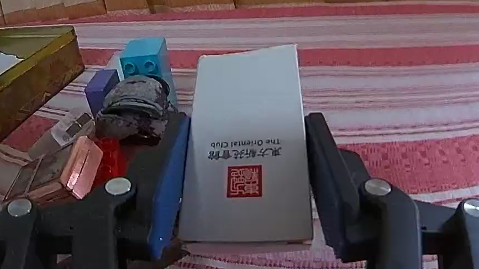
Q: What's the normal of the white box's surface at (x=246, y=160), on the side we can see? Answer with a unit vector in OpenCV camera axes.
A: x=-0.15, y=-0.49, z=-0.86
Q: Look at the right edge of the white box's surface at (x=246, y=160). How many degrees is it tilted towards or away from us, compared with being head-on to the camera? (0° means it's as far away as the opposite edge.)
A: towards by 8 degrees
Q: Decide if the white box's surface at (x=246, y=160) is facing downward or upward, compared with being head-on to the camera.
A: up
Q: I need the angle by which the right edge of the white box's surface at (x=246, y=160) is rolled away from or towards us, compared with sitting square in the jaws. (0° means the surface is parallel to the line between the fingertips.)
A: towards by 8 degrees
